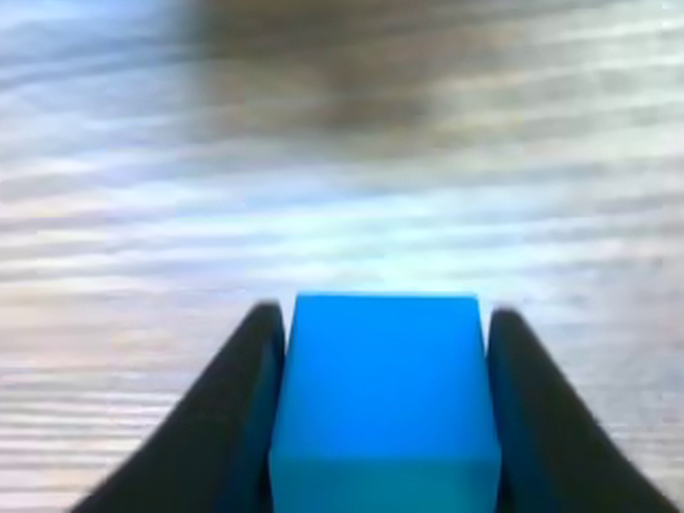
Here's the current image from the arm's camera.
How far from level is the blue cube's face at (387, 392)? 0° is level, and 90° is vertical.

86 deg

